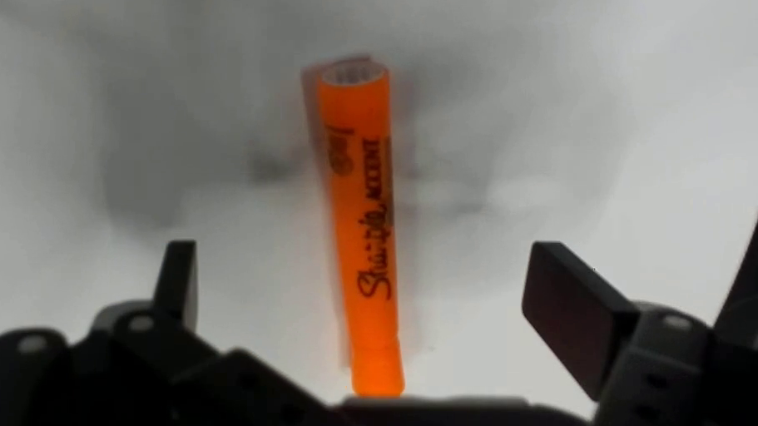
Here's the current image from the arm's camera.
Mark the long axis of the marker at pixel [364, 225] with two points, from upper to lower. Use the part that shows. [349, 60] and [380, 395]
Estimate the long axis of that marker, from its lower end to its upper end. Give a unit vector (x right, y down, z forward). (-0.06, -0.82, -0.57)
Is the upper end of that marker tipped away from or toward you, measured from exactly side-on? toward me
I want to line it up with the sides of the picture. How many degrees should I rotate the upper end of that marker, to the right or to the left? turn it 5° to the right
